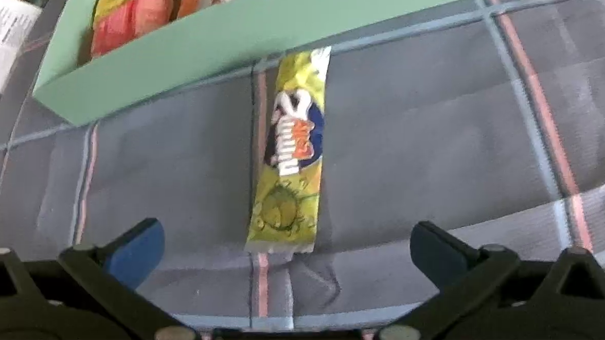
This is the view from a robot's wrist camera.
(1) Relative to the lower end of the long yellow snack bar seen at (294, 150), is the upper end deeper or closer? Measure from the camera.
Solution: Deeper.
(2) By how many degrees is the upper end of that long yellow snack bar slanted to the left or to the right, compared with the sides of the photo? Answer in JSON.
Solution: {"direction": "right", "degrees": 8}
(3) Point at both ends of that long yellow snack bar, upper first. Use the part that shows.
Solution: (308, 44) and (280, 256)
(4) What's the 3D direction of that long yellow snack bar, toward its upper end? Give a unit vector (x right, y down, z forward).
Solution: (0.12, -0.97, 0.23)
